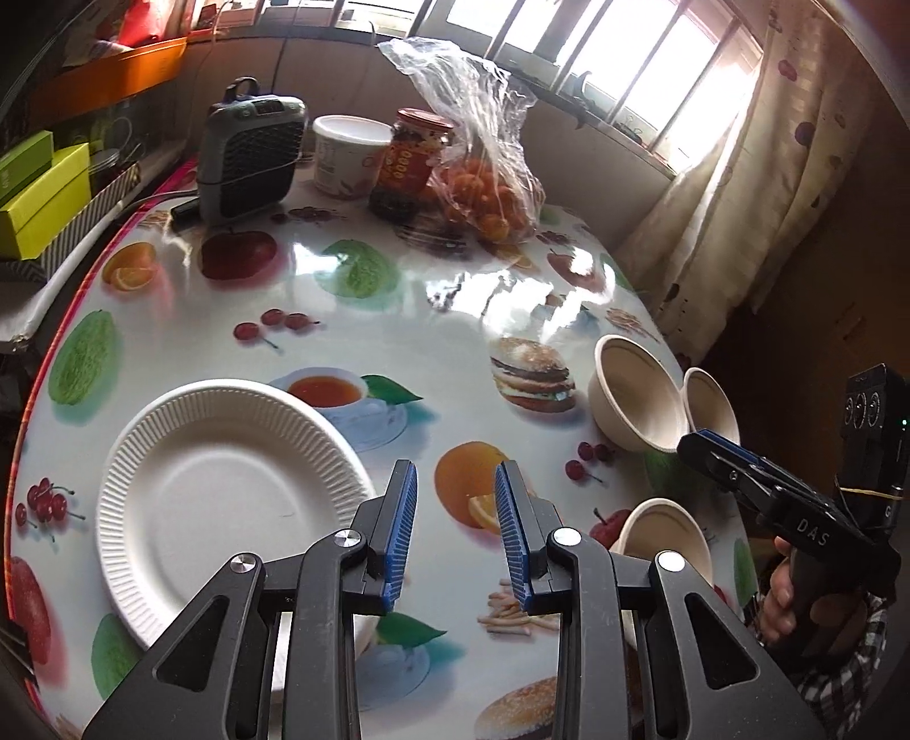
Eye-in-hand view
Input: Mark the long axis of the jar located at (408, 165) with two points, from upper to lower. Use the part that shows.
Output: (429, 112) and (389, 220)
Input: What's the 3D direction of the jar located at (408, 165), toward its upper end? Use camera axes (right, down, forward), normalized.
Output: [0.37, -0.59, -0.72]
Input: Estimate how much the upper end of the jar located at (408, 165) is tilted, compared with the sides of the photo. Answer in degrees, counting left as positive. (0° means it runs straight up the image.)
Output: -20
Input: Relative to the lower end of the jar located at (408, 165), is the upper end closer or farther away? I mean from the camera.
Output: closer
